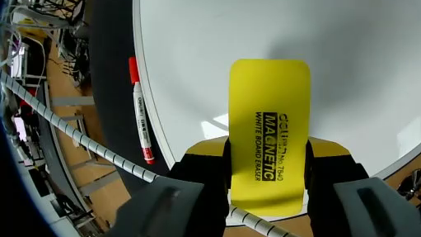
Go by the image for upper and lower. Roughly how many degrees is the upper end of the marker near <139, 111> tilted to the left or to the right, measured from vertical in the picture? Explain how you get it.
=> Ends: upper <135, 57>; lower <151, 164>
Result: Left by 9°.
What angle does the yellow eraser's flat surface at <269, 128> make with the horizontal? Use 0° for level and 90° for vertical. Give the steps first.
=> Normal (right, down, forward): x=-0.33, y=0.11, z=-0.94
Up: x=-0.37, y=0.20, z=-0.90
Result: 6°.
